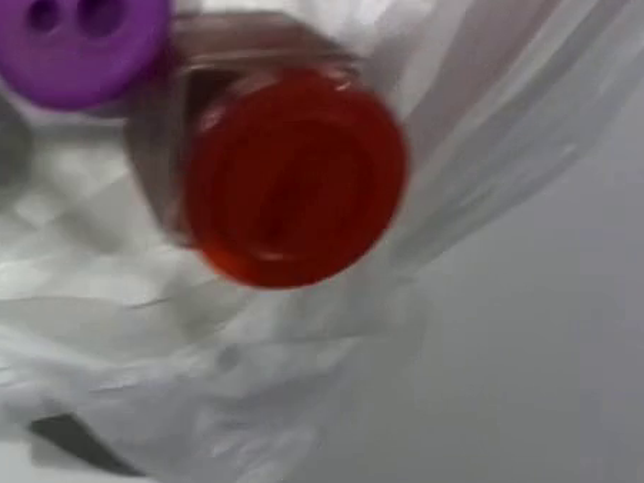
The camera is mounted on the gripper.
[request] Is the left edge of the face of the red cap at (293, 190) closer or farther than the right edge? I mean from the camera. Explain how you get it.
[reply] Normal (right, down, forward): (0.24, 0.30, -0.92)
Result: closer
